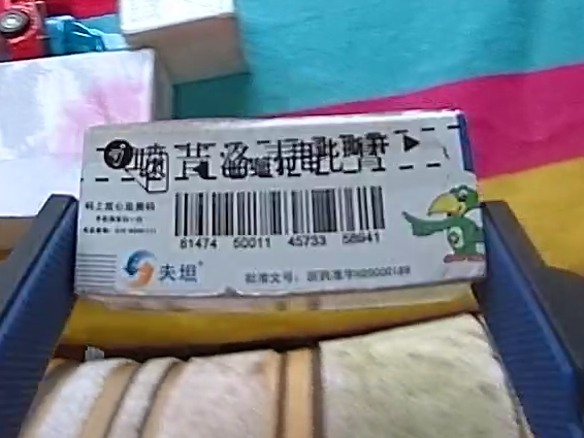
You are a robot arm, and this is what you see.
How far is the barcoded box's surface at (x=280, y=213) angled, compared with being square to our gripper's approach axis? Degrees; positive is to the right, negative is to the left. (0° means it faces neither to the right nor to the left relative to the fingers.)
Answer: -4
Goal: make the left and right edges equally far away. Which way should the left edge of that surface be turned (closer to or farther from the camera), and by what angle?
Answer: Turn it 3 degrees closer to the camera
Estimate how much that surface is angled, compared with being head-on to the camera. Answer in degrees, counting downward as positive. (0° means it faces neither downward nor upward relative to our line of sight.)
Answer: -13
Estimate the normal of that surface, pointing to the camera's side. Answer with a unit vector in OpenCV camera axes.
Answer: (-0.03, -0.22, -0.97)
